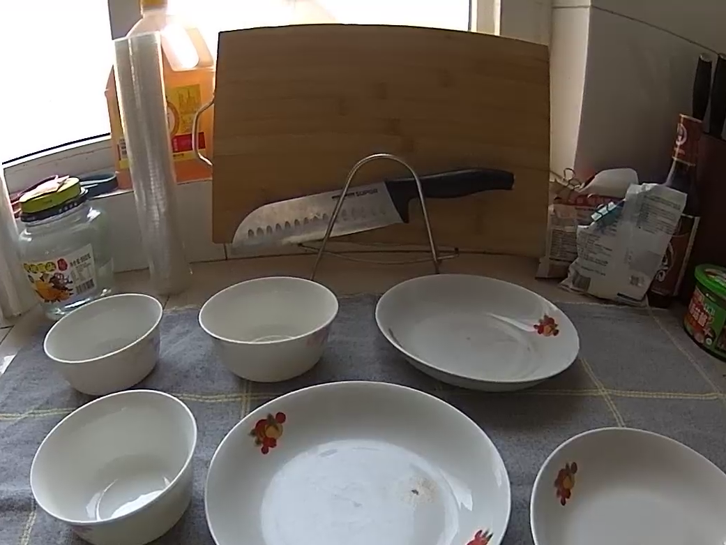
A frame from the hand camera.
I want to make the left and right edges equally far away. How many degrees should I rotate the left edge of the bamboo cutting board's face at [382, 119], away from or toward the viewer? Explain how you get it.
Normal (right, down, forward): x=0.00, y=0.06, z=-1.00
Result: turn it away from the viewer by 2 degrees
